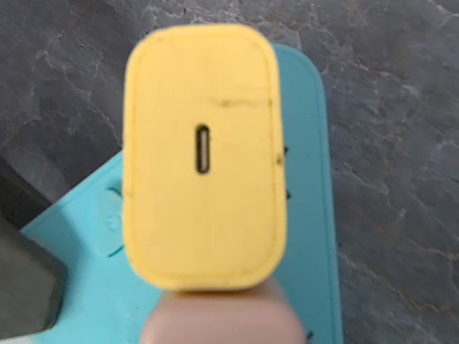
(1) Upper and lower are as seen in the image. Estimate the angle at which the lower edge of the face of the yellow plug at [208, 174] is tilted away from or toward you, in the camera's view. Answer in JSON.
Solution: {"direction": "toward", "degrees": 4}
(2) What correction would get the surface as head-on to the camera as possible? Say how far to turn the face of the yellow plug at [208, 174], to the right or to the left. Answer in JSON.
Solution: {"turn": "right", "degrees": 3}
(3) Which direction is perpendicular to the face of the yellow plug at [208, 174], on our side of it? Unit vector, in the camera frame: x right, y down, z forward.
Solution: (0.00, -0.07, -1.00)
